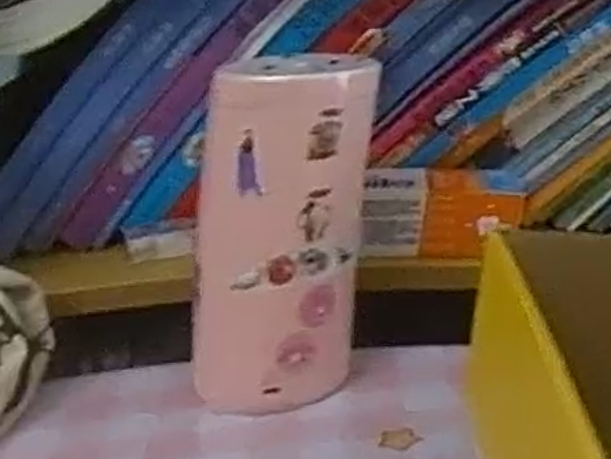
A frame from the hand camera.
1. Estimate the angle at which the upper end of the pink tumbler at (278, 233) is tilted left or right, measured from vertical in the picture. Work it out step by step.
Ends: upper (300, 55); lower (270, 413)
Result: 5 degrees right
